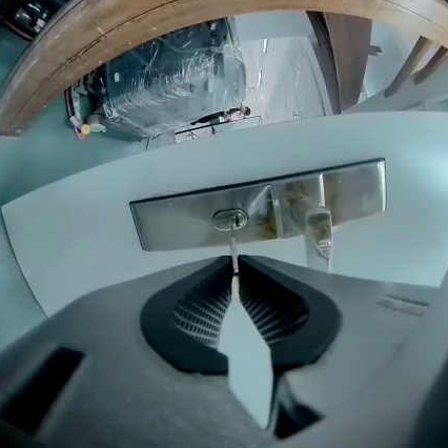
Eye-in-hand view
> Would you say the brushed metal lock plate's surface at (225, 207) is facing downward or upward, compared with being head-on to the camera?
down
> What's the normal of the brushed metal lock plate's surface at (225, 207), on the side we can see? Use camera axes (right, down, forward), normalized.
(-0.11, 0.37, -0.92)
